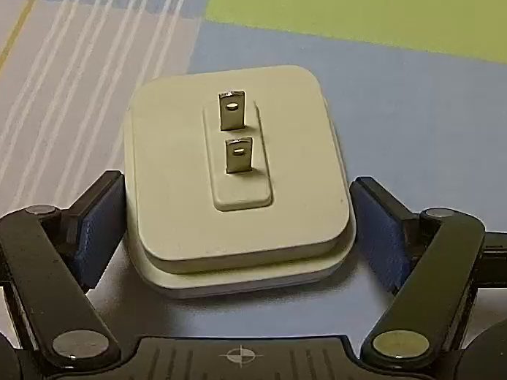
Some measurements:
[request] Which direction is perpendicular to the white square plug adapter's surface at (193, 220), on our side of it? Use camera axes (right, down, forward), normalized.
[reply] (0.02, -0.35, -0.94)
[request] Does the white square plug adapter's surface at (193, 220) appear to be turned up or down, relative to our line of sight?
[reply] up
